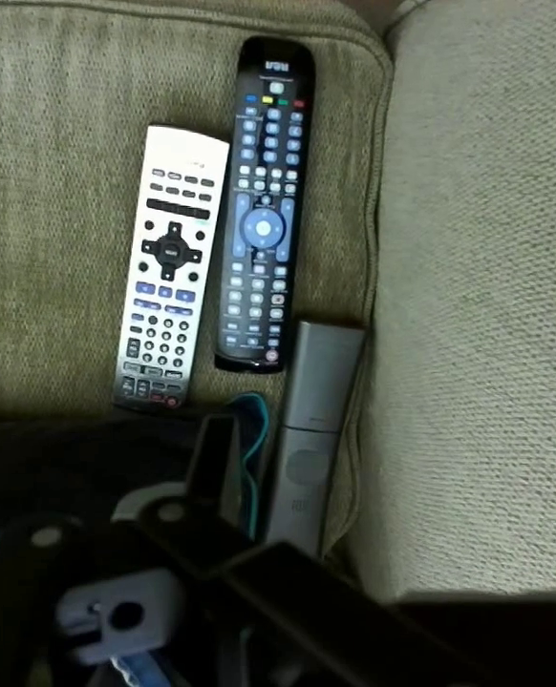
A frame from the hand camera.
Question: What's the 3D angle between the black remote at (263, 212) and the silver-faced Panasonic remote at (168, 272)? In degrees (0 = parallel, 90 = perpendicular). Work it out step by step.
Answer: Ends: upper (278, 38); lower (250, 371)
Axis, lower to upper (right, down, forward): (0.09, -0.96, -0.25)
Other ends: upper (186, 130); lower (152, 410)
Other axis, lower to upper: (0.17, -0.93, -0.32)
Result: 6 deg

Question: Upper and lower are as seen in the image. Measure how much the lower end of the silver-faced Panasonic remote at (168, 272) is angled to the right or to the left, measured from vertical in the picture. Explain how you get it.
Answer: Ends: lower (152, 410); upper (186, 130)
Result: left by 7 deg

